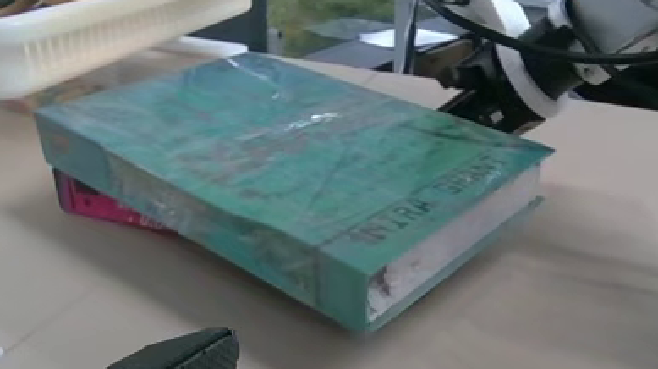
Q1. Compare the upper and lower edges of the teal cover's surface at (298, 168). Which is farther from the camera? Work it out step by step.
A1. Normal (right, down, forward): [0.02, -0.89, -0.45]
Result: Upper.

